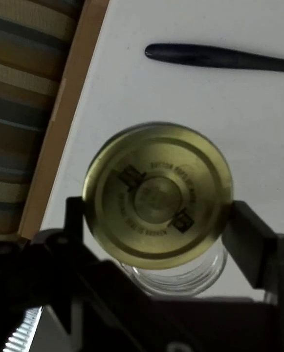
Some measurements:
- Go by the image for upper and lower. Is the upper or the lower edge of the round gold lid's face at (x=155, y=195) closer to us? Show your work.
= Normal (right, down, forward): x=0.12, y=0.15, z=-0.98
Result: Upper.
